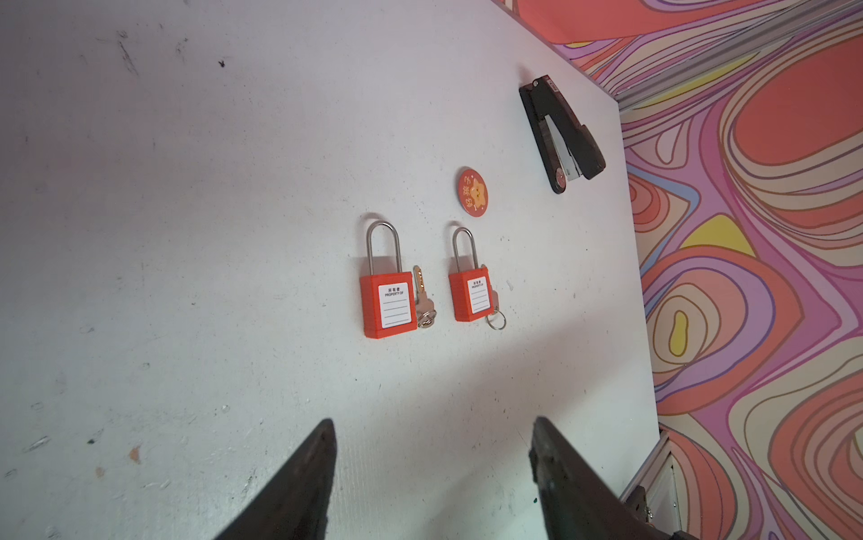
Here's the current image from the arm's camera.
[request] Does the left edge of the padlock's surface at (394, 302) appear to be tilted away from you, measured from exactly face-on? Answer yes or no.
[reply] No.
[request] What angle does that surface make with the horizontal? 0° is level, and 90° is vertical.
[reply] 0°.
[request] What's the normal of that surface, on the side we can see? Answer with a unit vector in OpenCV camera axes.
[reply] (0.63, -0.09, -0.77)
